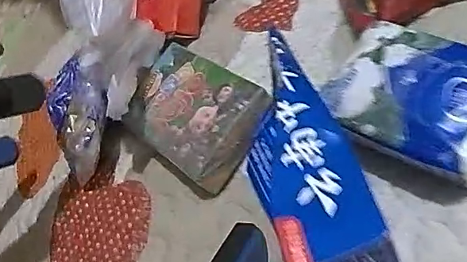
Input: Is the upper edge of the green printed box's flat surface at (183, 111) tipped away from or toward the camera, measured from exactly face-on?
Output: Away from the camera
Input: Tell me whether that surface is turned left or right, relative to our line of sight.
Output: Left
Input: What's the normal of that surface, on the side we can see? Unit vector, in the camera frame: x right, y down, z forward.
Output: x=-0.51, y=-0.46, z=-0.72
